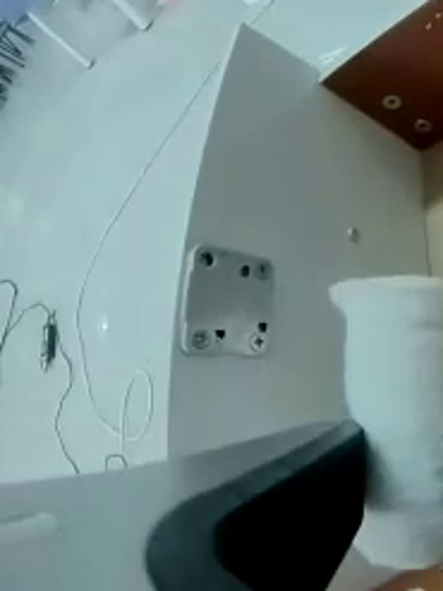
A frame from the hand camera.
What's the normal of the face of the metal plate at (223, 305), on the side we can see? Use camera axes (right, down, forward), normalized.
[0.40, -0.12, -0.91]
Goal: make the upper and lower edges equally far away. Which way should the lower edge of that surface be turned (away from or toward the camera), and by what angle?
Turn it 6° away from the camera
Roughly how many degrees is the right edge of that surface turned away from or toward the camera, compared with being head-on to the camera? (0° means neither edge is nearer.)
24° away
